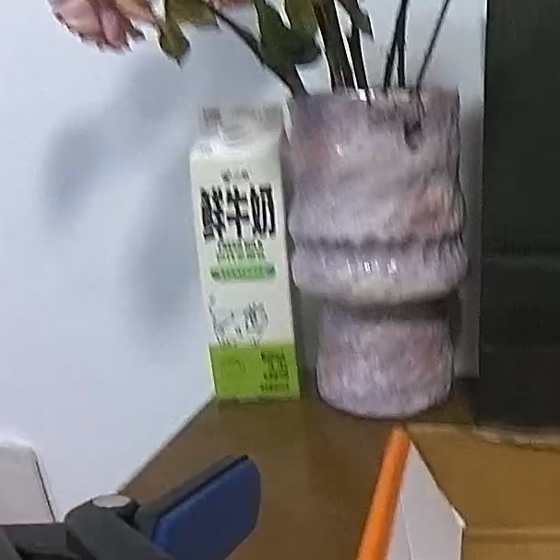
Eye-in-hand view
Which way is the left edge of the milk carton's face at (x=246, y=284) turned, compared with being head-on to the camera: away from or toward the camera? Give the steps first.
Normal (right, down, forward): (-0.14, 0.25, -0.96)
Result: away

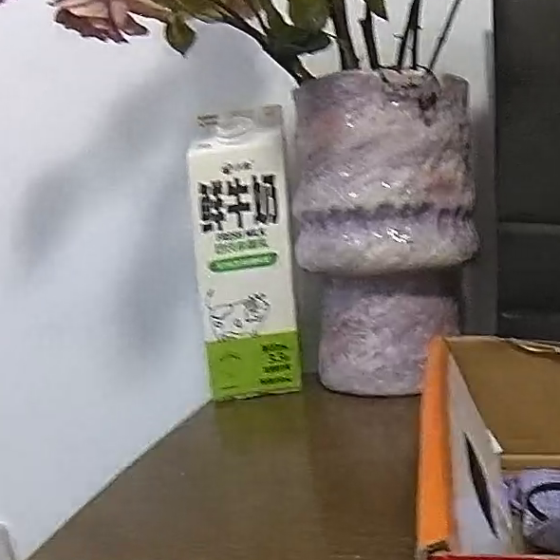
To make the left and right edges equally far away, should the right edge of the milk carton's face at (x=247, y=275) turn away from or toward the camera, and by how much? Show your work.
Normal (right, down, forward): (-0.07, 0.07, -0.99)
Result: turn it away from the camera by 6°

